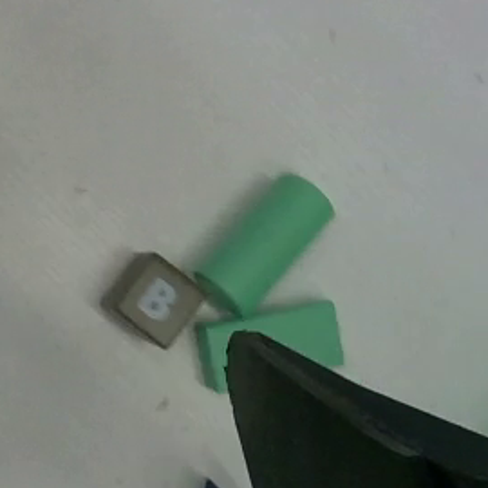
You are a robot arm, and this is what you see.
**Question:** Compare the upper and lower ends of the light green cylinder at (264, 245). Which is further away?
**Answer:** upper

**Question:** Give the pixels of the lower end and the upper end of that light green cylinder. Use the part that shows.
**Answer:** (215, 303) and (315, 185)

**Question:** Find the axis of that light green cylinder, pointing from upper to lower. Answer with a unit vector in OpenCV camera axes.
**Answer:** (-0.61, 0.74, -0.27)

